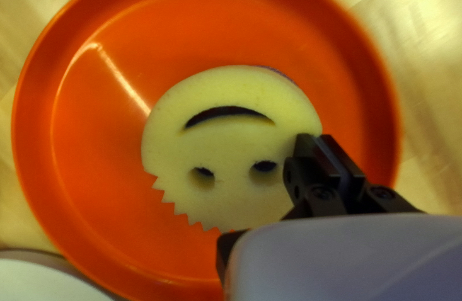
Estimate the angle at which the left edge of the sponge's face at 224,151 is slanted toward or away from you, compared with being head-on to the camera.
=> 2° away from me.
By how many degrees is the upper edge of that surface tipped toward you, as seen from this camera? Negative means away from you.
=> 29
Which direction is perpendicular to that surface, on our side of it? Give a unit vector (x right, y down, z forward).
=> (-0.01, 0.48, -0.88)
